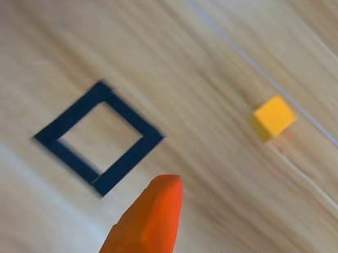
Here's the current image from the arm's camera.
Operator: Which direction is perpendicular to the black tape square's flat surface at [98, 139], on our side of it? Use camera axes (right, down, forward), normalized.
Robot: x=-0.02, y=-0.25, z=-0.97
